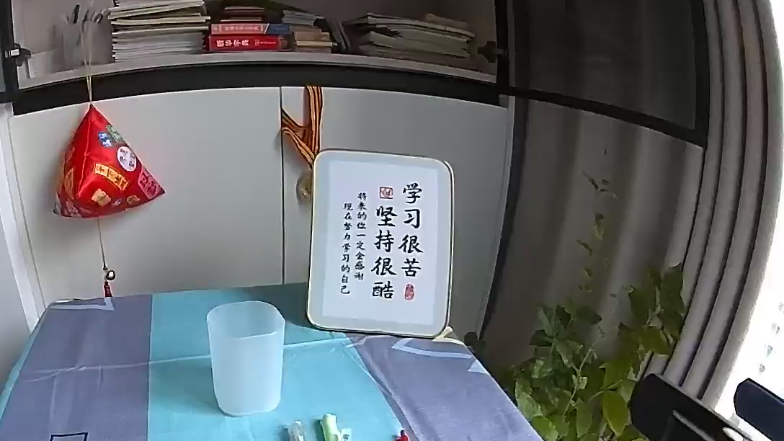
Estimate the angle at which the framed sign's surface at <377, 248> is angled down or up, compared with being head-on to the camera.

5 deg up.

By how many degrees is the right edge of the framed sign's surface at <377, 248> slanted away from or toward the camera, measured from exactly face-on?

6 deg away.

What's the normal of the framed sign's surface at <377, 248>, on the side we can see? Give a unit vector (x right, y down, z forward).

[0.14, -0.15, -0.98]

